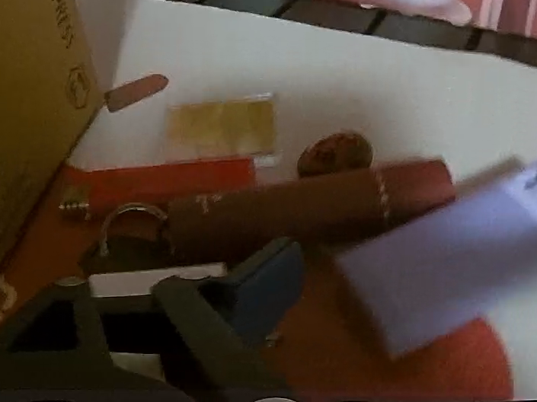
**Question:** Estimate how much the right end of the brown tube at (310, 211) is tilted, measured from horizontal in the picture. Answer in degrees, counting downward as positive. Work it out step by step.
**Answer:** Ends: right (453, 183); left (168, 236)
Result: -11

